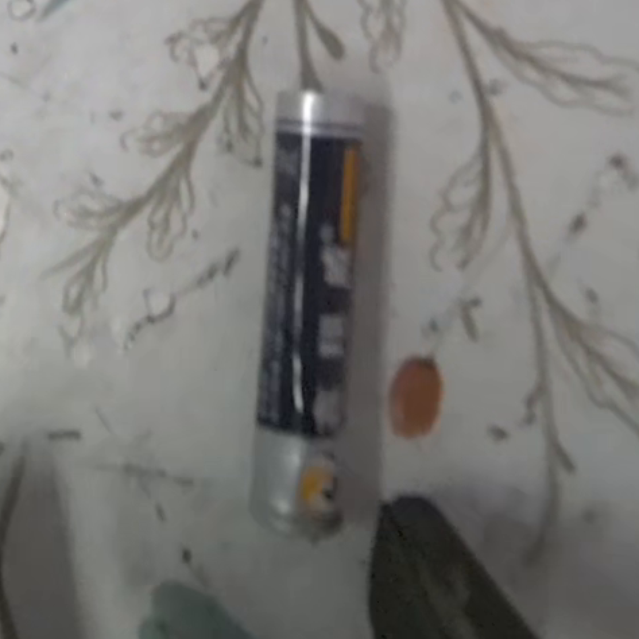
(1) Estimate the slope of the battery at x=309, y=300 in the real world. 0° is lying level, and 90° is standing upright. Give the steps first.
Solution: Ends: lower x=291, y=535; upper x=324, y=89
Axis, upper to lower (right, down, forward): [-0.10, 0.96, 0.24]
Up: [0.02, 0.18, -0.98]
Result: 4°
